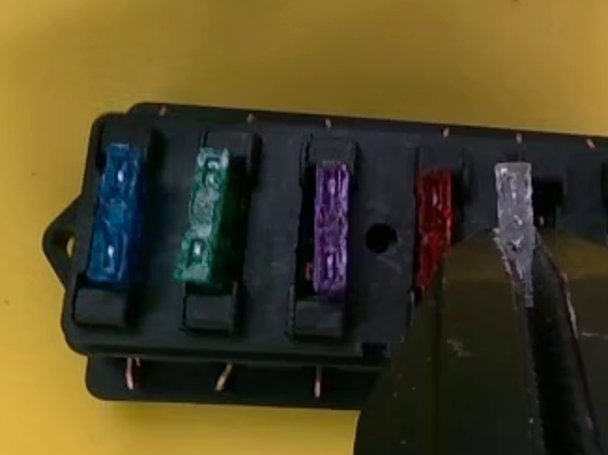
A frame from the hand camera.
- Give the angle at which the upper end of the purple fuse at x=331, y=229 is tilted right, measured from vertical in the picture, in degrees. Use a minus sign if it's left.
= 2
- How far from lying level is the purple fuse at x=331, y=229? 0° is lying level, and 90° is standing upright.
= 6 deg
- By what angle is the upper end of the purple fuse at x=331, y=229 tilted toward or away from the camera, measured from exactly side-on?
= away from the camera by 17 deg
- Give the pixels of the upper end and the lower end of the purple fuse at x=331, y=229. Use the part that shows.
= x=333, y=162 and x=328, y=296
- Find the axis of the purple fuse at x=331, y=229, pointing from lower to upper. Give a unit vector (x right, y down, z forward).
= [0.04, -0.95, 0.29]
